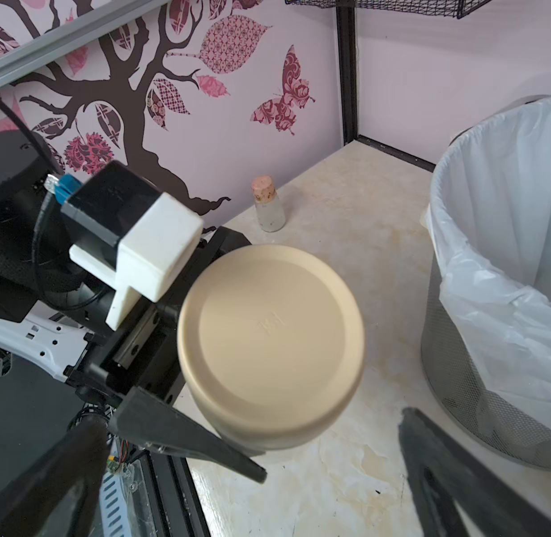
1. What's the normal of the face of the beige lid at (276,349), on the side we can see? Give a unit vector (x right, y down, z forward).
[0.08, -0.51, -0.85]
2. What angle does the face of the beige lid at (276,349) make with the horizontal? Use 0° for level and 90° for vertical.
19 deg.
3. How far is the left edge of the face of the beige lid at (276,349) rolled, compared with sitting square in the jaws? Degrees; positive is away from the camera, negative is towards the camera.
-1
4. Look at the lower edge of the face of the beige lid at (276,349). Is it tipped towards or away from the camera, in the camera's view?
Towards the camera.
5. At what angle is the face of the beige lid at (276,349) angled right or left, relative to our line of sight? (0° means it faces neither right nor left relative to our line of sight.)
Right by 5 deg.
